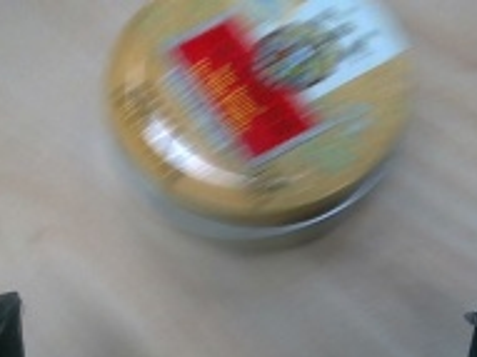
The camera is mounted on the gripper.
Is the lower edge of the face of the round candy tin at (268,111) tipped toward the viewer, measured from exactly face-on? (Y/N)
Y
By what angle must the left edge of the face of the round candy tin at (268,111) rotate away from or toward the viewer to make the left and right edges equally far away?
Turn it away from the viewer by 4 degrees.
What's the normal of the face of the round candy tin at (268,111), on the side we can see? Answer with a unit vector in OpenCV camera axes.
(0.02, -0.50, -0.87)
